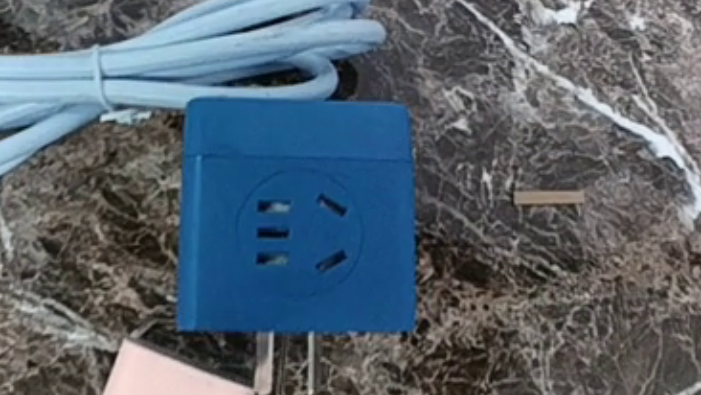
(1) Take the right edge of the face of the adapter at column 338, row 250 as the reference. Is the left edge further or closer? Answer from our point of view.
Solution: closer
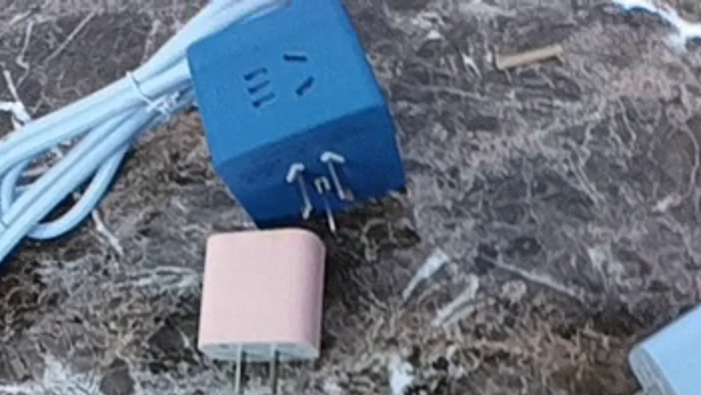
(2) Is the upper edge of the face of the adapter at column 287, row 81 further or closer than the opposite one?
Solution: further
